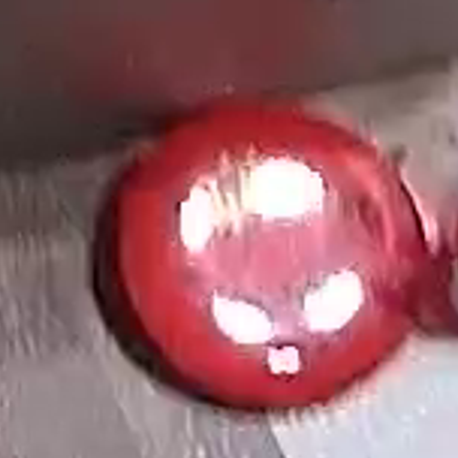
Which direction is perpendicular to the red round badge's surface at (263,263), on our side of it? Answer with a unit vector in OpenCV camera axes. (0.33, -0.29, -0.90)
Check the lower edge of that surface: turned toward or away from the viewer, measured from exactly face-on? Toward the viewer.
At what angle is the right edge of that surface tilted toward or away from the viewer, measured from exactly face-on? Away from the viewer by 21°.
